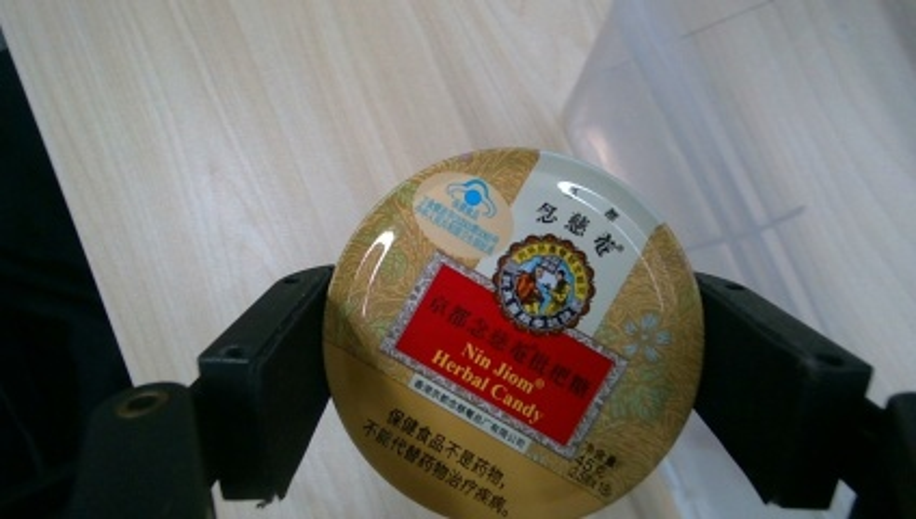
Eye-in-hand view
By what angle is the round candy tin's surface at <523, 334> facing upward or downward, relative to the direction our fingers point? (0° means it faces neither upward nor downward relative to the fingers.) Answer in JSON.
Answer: {"direction": "up", "degrees": 18}
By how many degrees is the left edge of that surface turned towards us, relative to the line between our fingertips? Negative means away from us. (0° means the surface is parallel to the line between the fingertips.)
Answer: -2
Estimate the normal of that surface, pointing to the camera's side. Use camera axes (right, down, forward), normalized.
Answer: x=-0.02, y=0.00, z=-1.00
